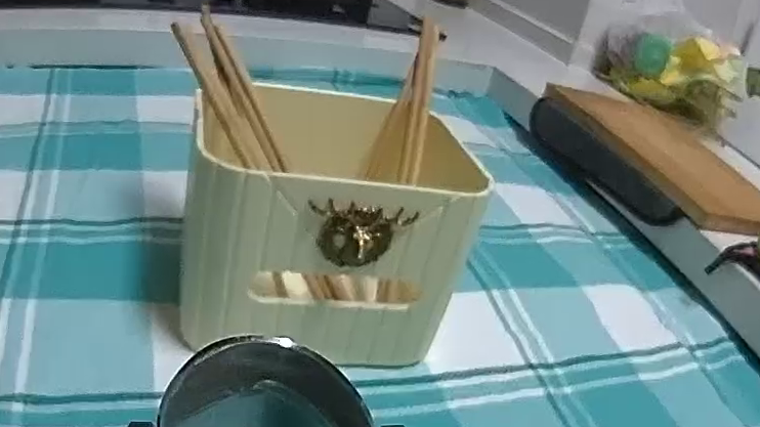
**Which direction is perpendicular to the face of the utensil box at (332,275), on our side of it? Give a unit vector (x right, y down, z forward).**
(0.25, 0.53, -0.81)

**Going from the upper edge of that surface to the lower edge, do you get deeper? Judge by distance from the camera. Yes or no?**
Yes.

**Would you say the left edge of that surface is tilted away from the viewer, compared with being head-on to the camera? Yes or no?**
No.

